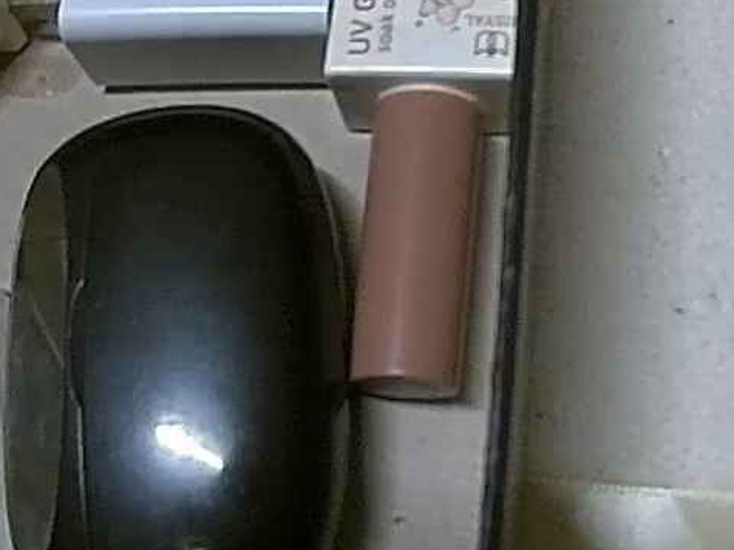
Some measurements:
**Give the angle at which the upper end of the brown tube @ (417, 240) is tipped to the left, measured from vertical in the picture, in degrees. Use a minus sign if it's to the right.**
-4

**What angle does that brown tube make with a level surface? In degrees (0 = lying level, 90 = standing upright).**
1°

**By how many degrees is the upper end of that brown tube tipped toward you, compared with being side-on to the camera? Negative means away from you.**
-18

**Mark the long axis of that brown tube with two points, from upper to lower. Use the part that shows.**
(429, 83) and (406, 398)

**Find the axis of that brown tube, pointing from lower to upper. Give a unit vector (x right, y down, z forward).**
x=0.08, y=-0.96, z=0.27

